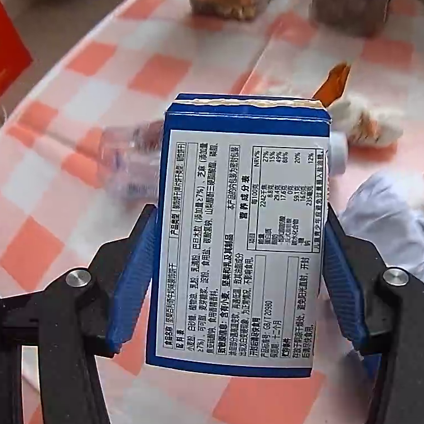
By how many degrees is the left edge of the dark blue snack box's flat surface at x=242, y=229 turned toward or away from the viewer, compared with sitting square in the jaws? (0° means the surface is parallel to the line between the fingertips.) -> 4° away from the viewer.
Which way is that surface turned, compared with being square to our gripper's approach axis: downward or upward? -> Upward.
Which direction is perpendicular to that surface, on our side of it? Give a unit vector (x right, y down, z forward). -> x=-0.15, y=0.01, z=-0.99
